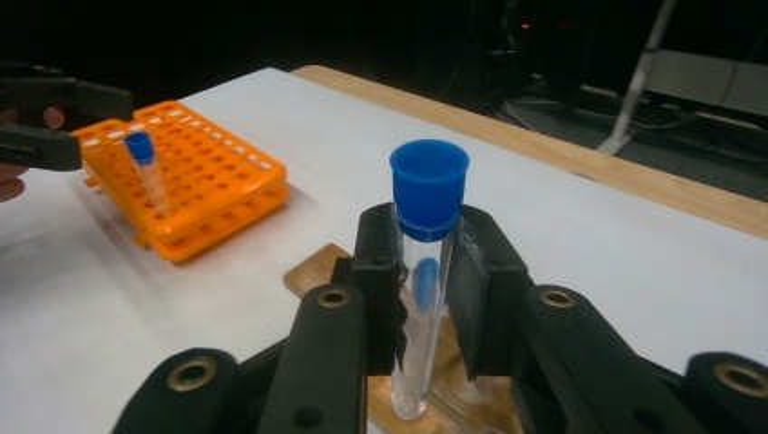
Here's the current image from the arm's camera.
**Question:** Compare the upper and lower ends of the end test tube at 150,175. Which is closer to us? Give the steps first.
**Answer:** Ends: lower 164,217; upper 136,132
Axis, upper to lower (right, down, forward): [-0.12, 0.73, 0.67]
Result: Upper

